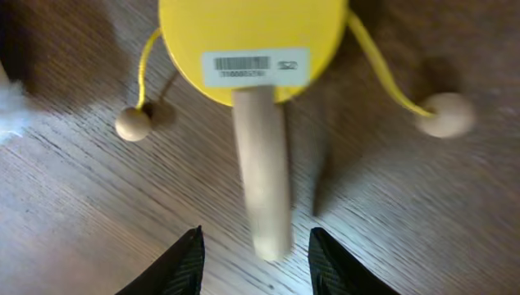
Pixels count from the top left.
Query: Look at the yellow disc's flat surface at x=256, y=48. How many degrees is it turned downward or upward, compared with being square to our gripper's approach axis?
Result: downward by 2°
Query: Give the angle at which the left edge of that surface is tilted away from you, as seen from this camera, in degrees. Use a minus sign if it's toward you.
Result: 12
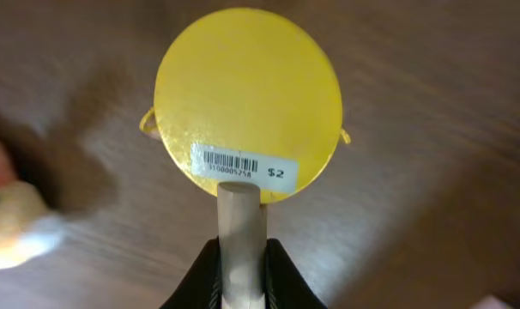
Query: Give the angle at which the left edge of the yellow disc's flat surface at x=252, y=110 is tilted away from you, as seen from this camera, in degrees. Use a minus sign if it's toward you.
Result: 11
